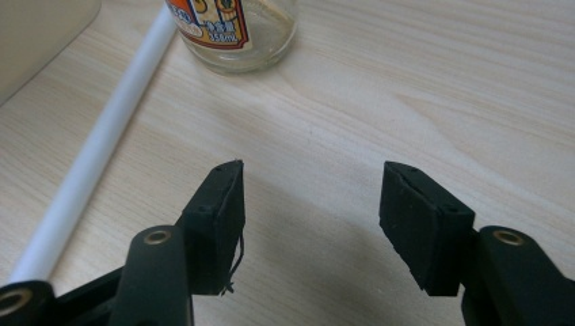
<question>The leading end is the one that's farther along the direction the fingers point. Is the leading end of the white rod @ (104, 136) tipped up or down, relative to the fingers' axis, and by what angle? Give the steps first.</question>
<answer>Ends: upper (172, 12); lower (23, 283)
Axis, lower to upper (right, down, forward): [0.18, -0.88, 0.44]
Fingers: [-0.01, -0.31, 0.95]
Result: 45 degrees up</answer>
